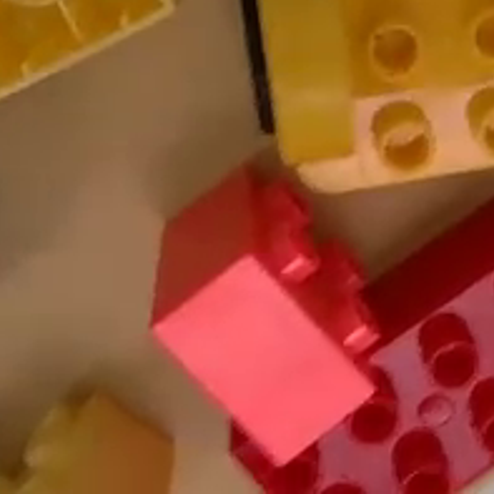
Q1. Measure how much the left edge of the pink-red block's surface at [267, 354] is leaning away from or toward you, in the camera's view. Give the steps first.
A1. Normal (right, down, forward): x=0.04, y=0.44, z=-0.90
Result: Toward by 4 deg

